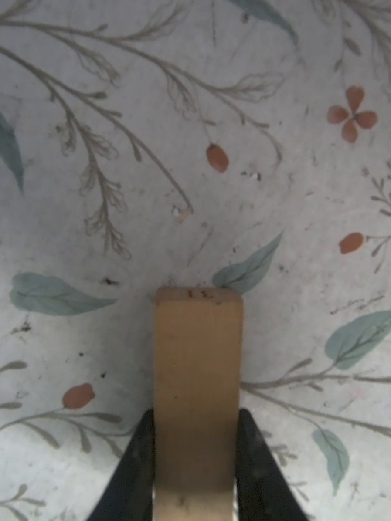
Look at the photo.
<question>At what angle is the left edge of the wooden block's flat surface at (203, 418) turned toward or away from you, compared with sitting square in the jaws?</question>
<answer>2 degrees toward.</answer>
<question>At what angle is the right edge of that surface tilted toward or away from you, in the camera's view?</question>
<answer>5 degrees away.</answer>
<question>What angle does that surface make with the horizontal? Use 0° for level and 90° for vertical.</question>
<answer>1 degree.</answer>
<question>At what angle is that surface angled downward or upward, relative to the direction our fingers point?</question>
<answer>18 degrees up.</answer>
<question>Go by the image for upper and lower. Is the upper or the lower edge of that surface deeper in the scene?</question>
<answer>Lower.</answer>
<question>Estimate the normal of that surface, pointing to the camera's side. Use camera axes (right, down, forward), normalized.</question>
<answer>[0.04, 0.16, -0.99]</answer>
